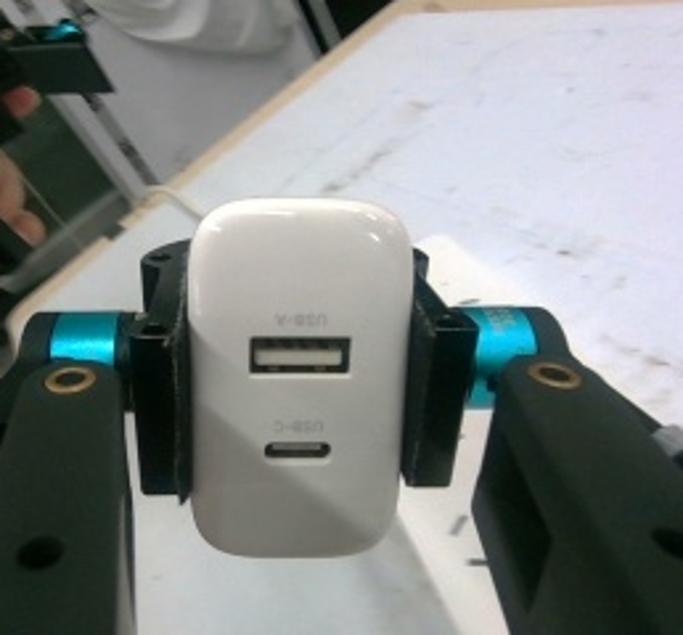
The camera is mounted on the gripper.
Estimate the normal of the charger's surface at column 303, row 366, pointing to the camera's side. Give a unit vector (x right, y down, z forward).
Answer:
x=0.13, y=0.22, z=-0.97
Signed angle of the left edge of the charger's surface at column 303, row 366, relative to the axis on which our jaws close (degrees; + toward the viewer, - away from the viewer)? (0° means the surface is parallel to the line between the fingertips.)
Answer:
-3
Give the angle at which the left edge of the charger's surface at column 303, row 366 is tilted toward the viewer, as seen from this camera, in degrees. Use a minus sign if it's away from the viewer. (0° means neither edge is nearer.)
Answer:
4
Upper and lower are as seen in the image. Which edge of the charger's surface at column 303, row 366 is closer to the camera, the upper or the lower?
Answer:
Upper
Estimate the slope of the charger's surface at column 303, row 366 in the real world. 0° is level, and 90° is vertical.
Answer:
65°
